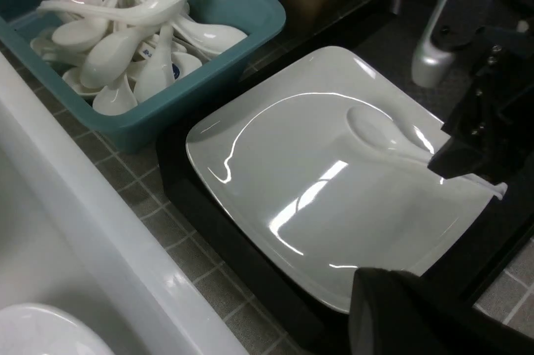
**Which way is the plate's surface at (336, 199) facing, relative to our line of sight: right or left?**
Right

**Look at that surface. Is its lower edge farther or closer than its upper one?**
Closer

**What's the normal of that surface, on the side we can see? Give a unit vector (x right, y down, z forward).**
x=0.14, y=-0.51, z=-0.85

